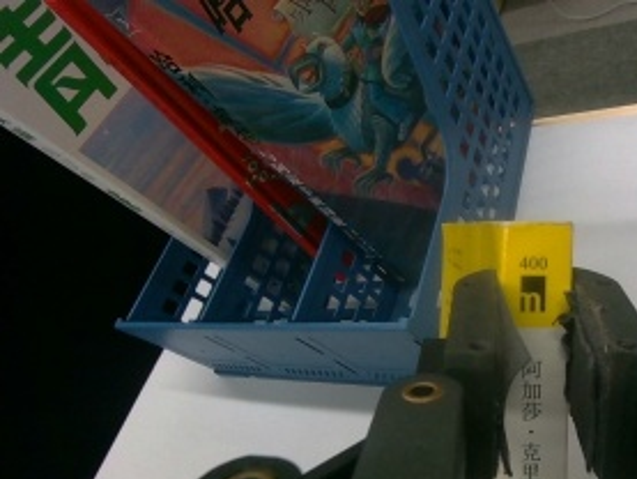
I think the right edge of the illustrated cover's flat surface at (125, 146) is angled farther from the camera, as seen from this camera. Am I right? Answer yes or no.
Yes.
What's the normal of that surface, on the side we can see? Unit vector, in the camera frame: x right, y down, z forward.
(0.68, 0.00, -0.74)
